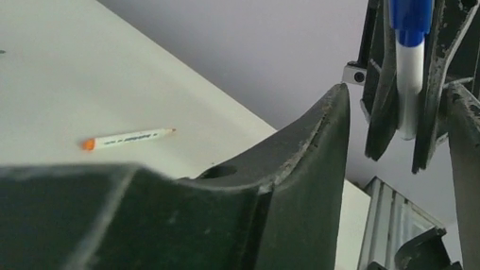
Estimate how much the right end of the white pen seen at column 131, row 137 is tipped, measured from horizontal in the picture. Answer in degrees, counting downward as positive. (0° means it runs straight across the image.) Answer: -9
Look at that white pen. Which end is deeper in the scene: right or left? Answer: right
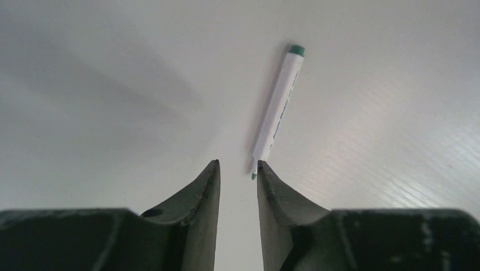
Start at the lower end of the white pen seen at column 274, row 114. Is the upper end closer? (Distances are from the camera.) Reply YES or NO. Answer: YES
